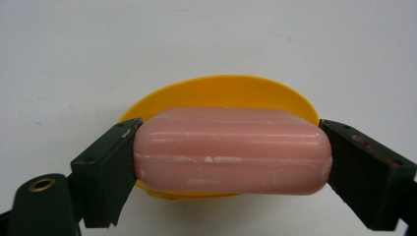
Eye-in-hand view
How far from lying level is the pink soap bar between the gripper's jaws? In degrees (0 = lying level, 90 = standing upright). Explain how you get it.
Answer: Ends: right (331, 158); left (132, 158)
Axis, left to right (right, down, forward): (1.00, 0.00, -0.01)
Up: (0.08, -0.45, -0.89)
Result: 5°
